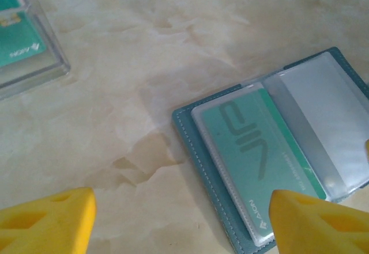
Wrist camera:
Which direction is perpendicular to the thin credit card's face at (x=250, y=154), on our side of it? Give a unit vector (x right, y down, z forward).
(0.15, -0.28, -0.95)

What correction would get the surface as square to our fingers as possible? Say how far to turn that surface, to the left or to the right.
Turn it 11 deg left

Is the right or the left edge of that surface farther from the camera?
Right

